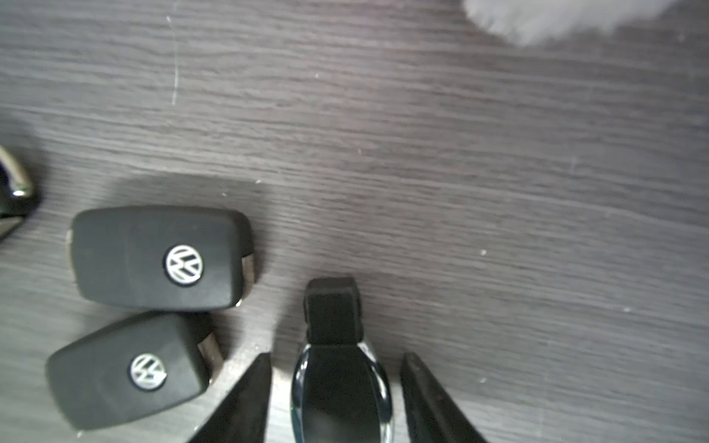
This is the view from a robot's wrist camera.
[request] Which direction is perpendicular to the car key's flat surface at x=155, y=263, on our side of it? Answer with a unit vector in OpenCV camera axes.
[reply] (-0.04, 0.10, -0.99)
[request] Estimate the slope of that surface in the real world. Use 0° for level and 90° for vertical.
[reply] 0°
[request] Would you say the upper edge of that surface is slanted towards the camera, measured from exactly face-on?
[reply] yes
